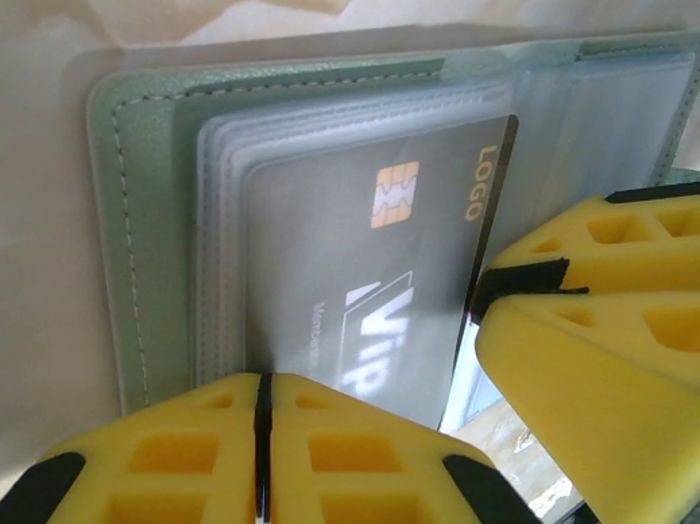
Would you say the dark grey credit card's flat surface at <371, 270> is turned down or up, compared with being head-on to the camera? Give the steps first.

Normal (right, down, forward): [0.63, 0.44, -0.64]
Result: down

